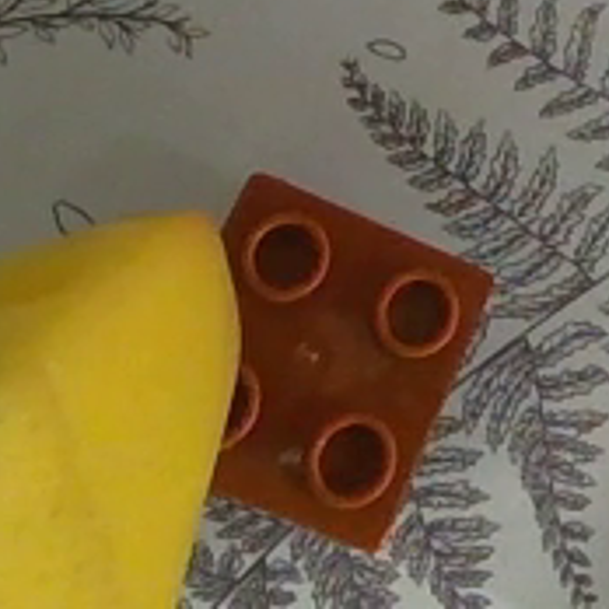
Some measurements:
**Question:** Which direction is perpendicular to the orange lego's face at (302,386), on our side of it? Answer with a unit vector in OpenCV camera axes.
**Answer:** (0.04, -0.10, -0.99)

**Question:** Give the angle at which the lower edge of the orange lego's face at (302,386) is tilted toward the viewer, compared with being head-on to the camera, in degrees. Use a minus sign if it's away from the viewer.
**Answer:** 3

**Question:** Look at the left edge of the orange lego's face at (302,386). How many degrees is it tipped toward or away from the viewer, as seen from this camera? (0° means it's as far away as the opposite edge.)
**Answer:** 3° toward the viewer

